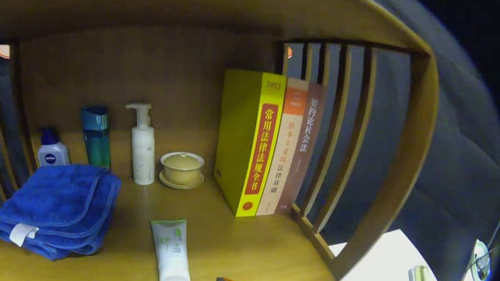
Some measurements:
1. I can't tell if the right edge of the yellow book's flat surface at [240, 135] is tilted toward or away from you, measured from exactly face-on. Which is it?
toward
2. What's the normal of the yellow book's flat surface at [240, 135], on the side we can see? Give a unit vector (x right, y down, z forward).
[-0.89, -0.03, -0.46]
